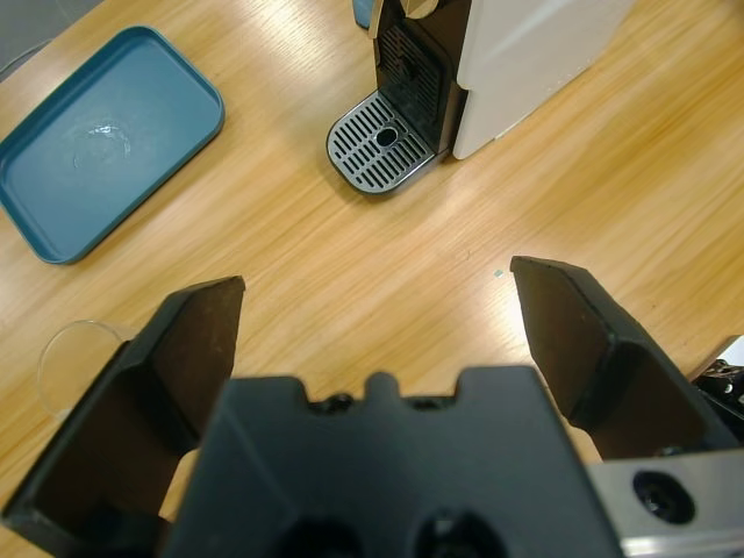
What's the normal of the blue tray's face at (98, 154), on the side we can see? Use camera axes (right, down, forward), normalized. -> x=-0.08, y=-0.19, z=-0.98
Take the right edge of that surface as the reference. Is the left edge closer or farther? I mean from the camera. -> farther
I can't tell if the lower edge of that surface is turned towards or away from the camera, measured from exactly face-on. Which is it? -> towards
